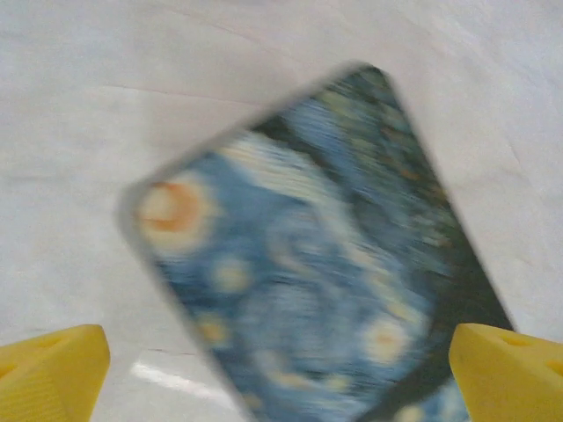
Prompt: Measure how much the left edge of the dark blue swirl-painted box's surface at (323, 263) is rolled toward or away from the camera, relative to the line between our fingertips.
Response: toward the camera by 7 degrees

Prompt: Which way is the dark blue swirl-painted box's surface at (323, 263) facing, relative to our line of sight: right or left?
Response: right

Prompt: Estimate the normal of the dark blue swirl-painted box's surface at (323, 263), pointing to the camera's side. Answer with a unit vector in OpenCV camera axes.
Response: [0.14, 0.07, -0.99]

